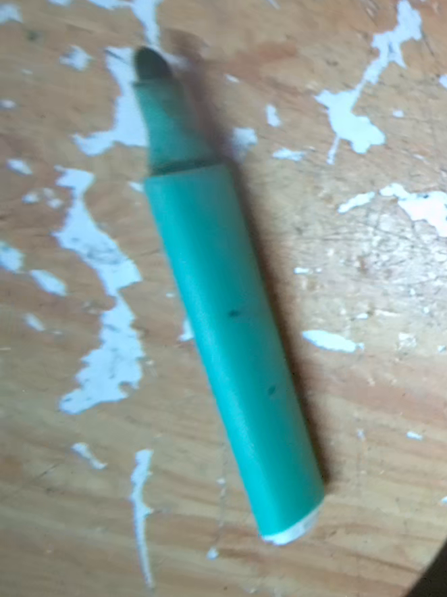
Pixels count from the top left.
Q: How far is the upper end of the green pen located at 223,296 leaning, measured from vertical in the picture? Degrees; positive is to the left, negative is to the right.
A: 18
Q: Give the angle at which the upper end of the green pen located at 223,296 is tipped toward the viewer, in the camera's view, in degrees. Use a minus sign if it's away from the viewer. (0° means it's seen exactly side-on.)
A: 16
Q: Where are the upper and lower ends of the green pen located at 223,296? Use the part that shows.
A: 143,47 and 301,535
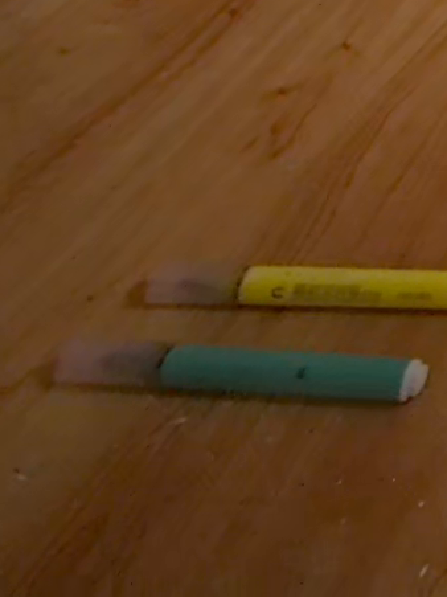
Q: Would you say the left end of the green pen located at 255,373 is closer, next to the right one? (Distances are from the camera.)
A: nope
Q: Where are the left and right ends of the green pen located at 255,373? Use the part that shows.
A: 53,361 and 425,383
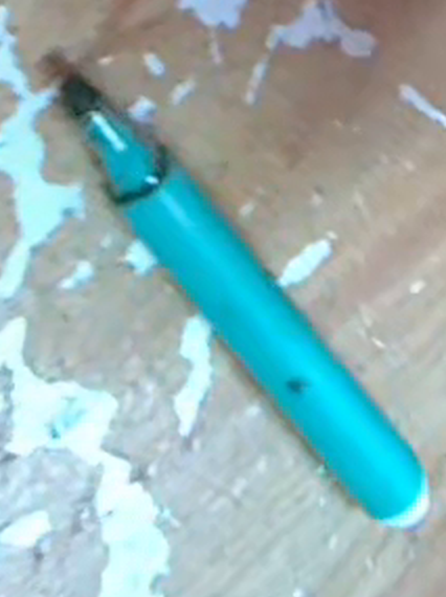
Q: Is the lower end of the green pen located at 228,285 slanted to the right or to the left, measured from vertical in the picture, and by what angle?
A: 39° right
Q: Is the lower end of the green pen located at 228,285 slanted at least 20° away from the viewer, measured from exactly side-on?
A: yep
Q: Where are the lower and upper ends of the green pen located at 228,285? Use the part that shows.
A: 419,521 and 56,71
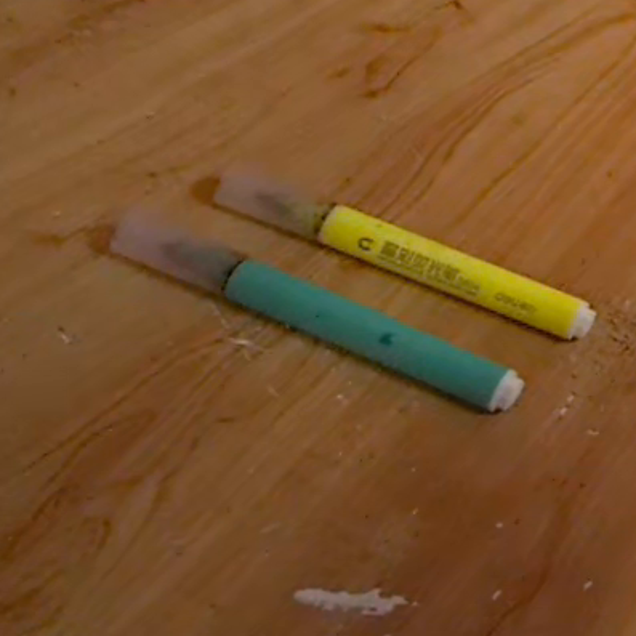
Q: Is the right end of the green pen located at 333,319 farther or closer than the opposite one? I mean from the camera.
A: closer
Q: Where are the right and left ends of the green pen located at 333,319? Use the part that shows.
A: 517,396 and 114,226
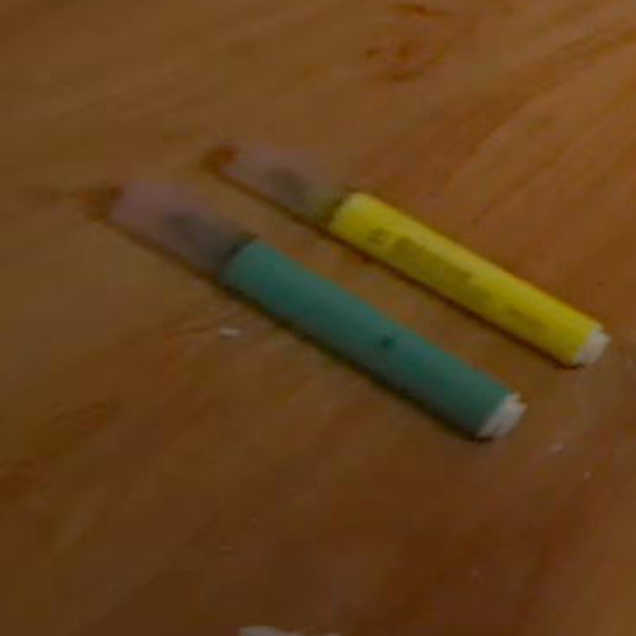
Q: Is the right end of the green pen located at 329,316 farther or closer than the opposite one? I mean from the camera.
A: closer
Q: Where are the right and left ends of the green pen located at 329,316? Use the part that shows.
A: 512,427 and 121,190
